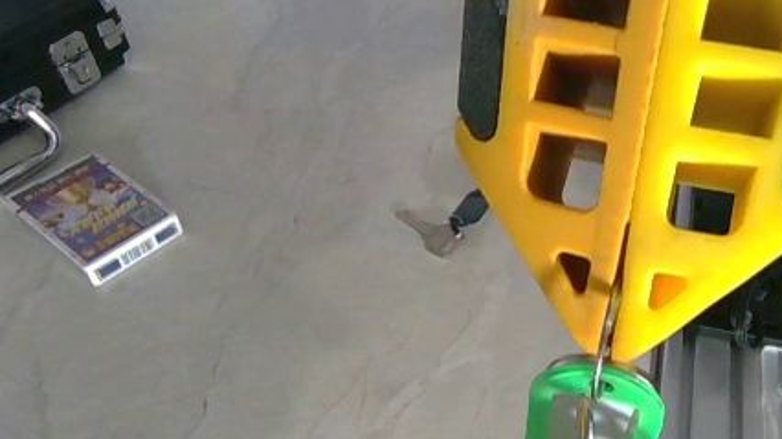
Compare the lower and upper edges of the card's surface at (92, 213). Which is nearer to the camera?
lower
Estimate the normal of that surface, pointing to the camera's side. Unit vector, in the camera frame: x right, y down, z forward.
[-0.07, -0.67, -0.74]
